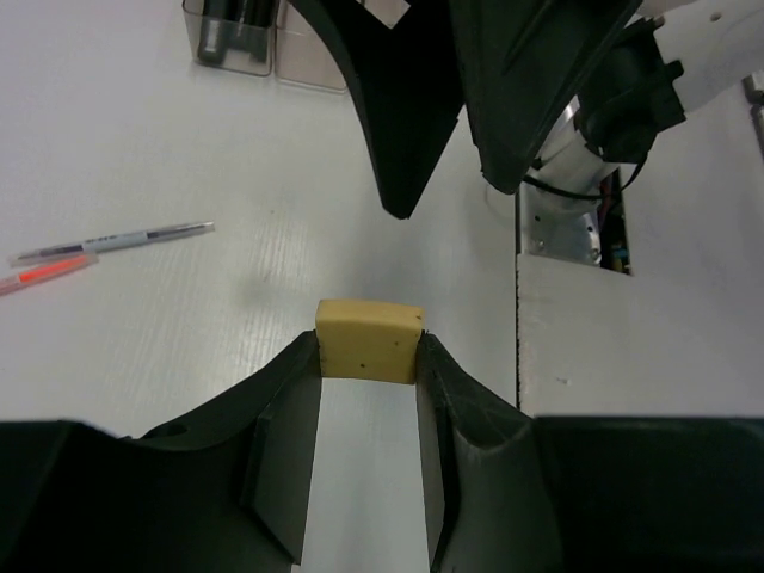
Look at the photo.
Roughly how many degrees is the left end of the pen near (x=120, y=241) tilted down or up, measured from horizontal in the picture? Down by 10°.
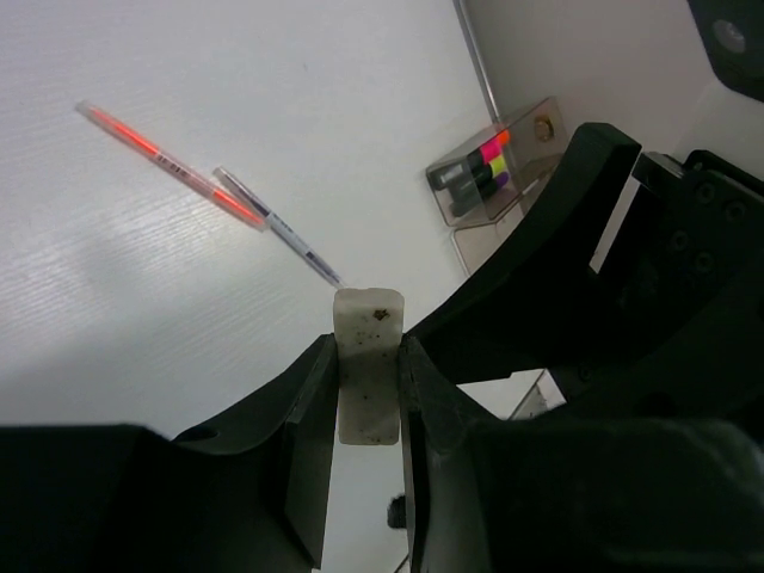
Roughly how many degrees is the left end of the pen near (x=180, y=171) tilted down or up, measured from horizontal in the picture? Up by 34°.
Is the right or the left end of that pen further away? The right end.
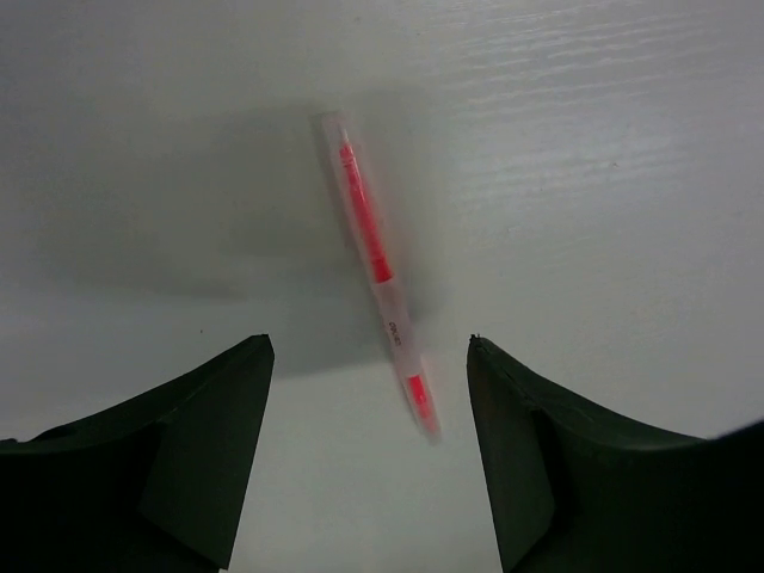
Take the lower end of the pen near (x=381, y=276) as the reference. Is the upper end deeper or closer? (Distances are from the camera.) Closer.
